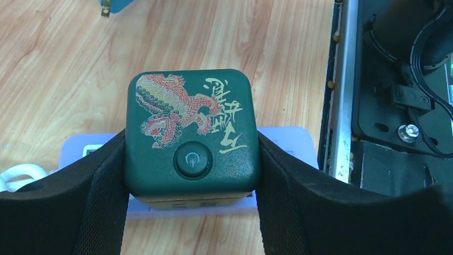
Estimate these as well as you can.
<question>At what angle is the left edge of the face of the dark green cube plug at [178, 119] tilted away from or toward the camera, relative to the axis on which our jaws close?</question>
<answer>Toward the camera by 1 deg</answer>
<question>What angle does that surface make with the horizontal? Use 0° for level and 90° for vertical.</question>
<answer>2 deg</answer>
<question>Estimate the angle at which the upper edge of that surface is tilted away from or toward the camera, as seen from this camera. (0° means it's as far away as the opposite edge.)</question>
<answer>Away from the camera by 21 deg</answer>
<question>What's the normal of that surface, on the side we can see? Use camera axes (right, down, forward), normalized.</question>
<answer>x=0.12, y=-0.33, z=-0.94</answer>
